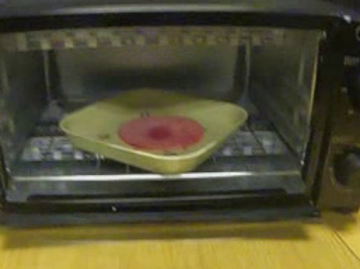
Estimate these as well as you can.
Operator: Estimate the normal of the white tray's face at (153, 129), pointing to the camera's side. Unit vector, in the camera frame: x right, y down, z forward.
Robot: x=0.03, y=-0.87, z=-0.50
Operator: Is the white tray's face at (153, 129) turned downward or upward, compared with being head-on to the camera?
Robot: upward
